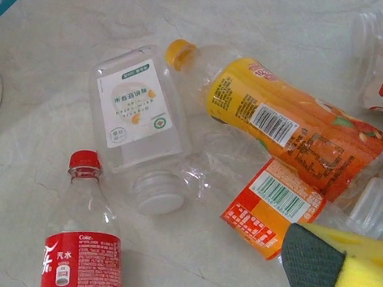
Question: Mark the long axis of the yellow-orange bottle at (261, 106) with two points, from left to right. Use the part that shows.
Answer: (169, 46) and (376, 182)

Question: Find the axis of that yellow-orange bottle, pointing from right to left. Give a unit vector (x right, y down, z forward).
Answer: [-0.63, -0.59, 0.50]

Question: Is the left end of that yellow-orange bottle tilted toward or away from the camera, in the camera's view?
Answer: away

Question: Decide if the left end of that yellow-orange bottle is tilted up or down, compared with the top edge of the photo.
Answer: up

